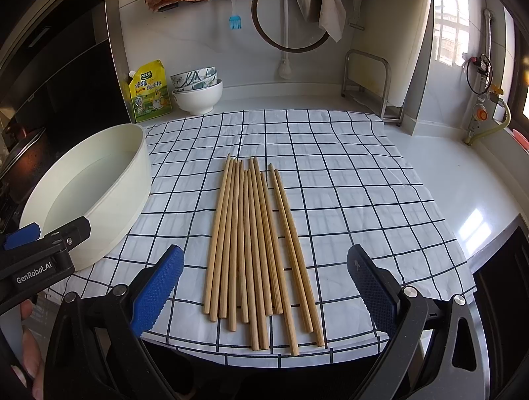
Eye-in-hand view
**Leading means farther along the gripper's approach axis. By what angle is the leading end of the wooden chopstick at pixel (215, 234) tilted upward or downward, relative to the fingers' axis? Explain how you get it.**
Ends: upper (229, 154); lower (206, 313)
Axis, lower to upper (right, down, forward): [-0.01, -0.74, 0.67]
Fingers: [0.00, -0.28, 0.96]
Result: Upward by 32°

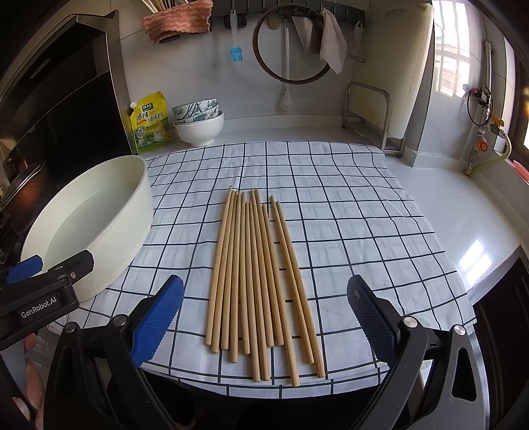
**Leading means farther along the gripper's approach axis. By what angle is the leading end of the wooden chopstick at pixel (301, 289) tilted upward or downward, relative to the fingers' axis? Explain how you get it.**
Ends: upper (276, 201); lower (322, 377)
Axis, lower to upper (right, down, forward): [-0.14, -0.67, 0.73]
Fingers: [0.00, -0.20, 0.98]
Result: Upward by 31°

